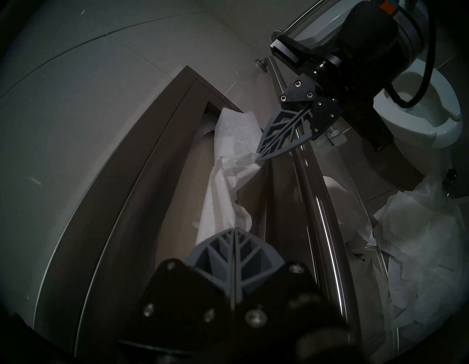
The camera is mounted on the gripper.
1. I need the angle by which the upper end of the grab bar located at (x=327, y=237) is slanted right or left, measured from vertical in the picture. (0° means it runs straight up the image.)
Left by 14°.
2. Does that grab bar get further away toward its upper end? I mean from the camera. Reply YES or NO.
YES
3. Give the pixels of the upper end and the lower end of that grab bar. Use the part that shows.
(x=298, y=145) and (x=348, y=344)
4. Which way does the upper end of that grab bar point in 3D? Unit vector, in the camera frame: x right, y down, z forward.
[0.03, -0.75, 0.66]
